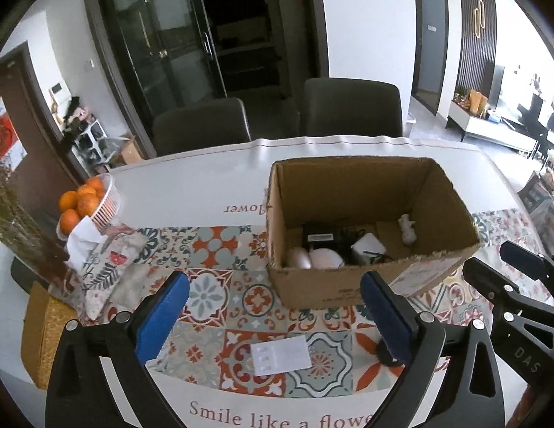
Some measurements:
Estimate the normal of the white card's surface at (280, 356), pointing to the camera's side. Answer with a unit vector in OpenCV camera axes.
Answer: x=-0.11, y=-0.61, z=-0.79
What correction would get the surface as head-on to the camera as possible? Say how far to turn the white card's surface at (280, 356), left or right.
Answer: Turn it right by 5 degrees
